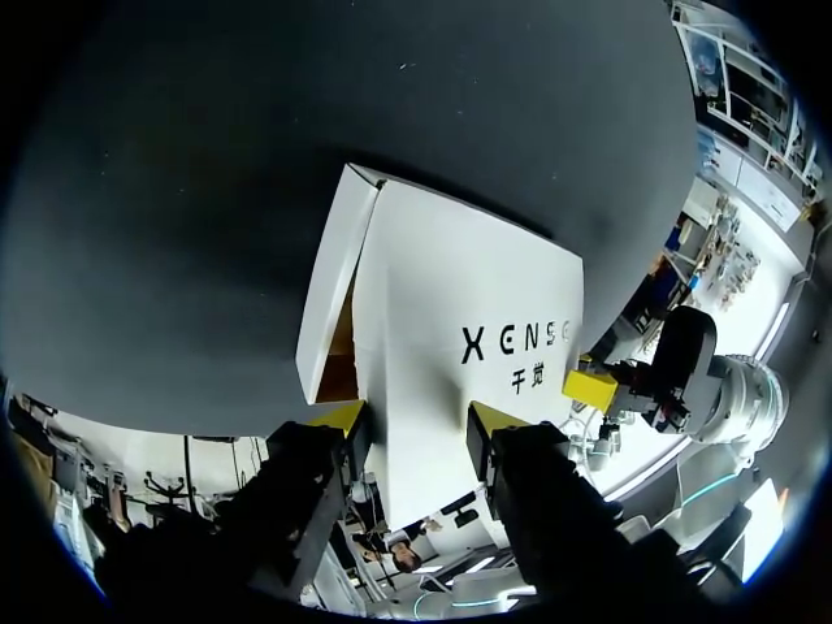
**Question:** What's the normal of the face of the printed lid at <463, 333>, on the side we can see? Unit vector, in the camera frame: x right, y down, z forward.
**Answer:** x=0.58, y=0.11, z=-0.81

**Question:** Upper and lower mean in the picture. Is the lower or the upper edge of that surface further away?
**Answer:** the lower edge

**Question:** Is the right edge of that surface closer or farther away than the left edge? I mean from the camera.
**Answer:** farther away

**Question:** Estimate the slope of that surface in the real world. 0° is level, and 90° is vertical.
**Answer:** 34 deg

